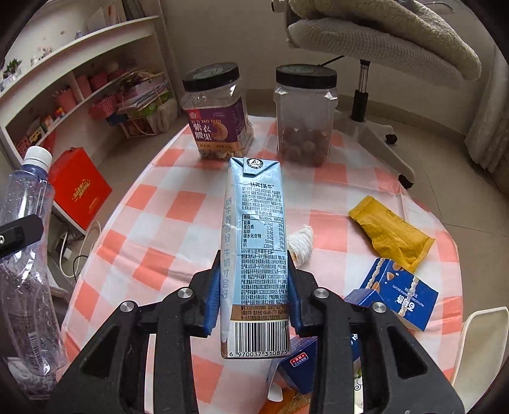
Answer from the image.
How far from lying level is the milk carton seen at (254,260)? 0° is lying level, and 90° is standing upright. 9 degrees
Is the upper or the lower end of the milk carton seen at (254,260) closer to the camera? lower
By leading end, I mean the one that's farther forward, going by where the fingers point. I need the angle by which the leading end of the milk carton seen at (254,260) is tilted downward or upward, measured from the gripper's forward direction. up by 48 degrees
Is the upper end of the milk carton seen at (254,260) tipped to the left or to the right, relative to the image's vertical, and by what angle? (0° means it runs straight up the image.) 0 degrees
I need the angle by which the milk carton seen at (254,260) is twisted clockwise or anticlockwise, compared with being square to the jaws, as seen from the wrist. anticlockwise by 1 degree
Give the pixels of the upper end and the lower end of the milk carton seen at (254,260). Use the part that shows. (254,157) and (255,362)
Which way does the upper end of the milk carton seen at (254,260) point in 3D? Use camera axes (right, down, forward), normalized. [-0.01, -0.89, 0.46]
